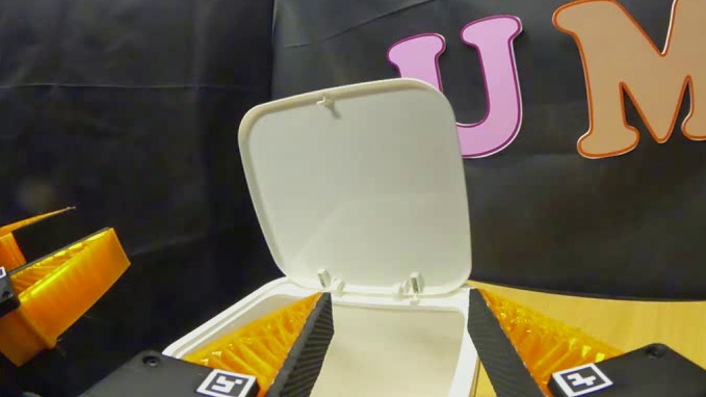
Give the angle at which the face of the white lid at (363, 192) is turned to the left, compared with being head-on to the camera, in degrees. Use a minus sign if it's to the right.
23
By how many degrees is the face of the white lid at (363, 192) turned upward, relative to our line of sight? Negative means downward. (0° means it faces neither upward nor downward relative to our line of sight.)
-19
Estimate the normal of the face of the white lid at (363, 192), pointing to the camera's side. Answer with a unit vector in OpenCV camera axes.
x=-0.41, y=0.32, z=-0.86
